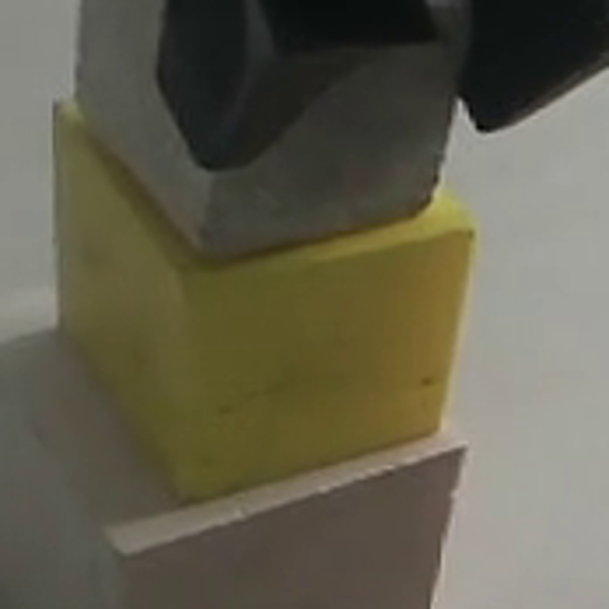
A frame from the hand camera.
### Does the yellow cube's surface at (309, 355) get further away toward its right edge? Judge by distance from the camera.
Yes

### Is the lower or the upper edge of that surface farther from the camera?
Lower

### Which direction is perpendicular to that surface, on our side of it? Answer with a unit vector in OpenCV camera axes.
(0.42, 0.62, -0.67)

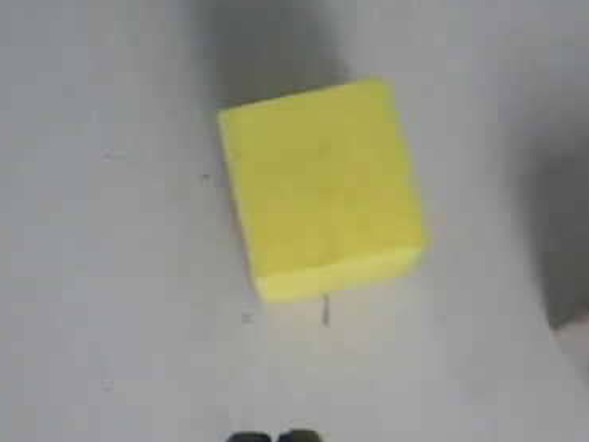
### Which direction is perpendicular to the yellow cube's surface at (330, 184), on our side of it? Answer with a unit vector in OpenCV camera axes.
(-0.02, -0.25, -0.97)

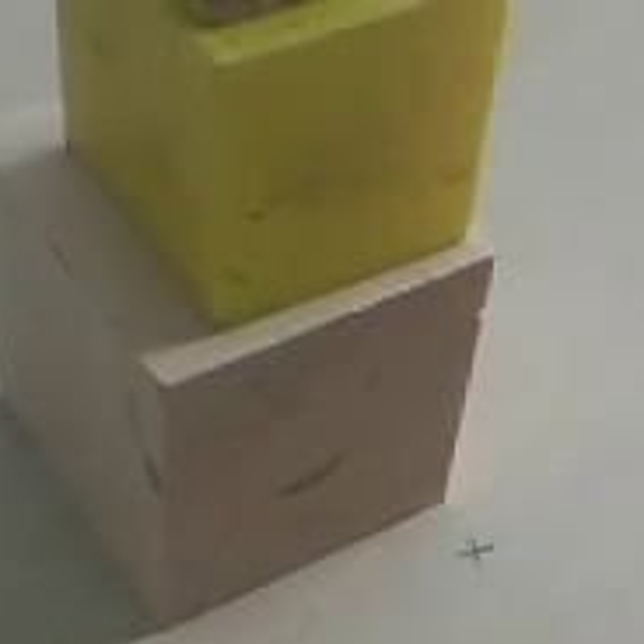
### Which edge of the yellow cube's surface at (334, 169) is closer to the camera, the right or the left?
Left

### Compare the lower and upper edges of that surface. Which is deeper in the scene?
Lower

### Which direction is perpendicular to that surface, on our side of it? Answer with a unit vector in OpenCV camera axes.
(0.46, 0.65, -0.61)

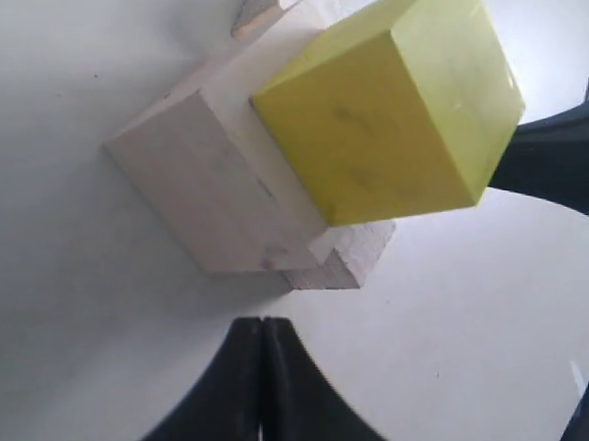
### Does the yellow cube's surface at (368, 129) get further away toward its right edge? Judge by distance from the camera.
No

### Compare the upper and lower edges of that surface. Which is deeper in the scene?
Lower

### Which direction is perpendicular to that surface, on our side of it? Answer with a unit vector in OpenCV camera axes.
(-0.60, 0.46, -0.66)

